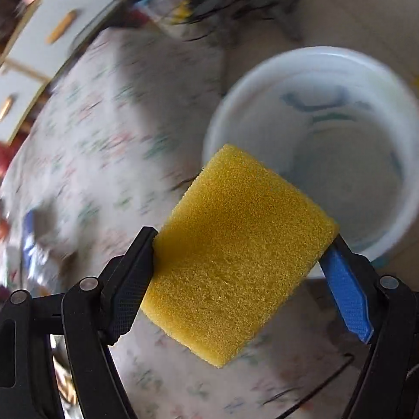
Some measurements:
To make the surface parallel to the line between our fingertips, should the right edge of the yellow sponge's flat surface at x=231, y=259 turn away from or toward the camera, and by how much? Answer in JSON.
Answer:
{"turn": "away", "degrees": 5}
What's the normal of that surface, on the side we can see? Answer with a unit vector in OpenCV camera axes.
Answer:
x=-0.19, y=-0.10, z=-0.98
